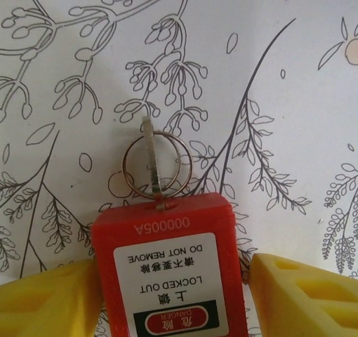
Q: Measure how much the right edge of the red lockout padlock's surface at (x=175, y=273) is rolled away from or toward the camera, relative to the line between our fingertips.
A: Away from the camera by 2 deg.
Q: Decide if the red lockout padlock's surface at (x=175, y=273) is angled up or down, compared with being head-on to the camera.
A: Down.
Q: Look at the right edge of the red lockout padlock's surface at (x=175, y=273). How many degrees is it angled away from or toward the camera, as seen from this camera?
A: Away from the camera by 3 deg.
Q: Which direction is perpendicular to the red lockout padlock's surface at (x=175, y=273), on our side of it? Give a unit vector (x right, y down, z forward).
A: x=0.05, y=0.12, z=-0.99
